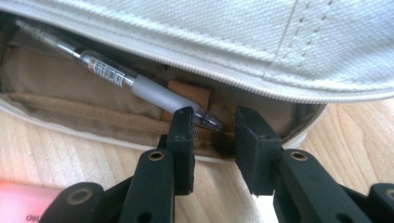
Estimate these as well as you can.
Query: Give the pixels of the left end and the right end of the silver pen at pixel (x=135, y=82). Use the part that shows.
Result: (x=14, y=21) and (x=221, y=126)
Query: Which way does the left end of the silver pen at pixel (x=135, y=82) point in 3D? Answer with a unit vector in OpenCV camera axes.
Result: [-0.89, -0.45, 0.04]
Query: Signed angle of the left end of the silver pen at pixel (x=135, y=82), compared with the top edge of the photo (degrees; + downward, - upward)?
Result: -27
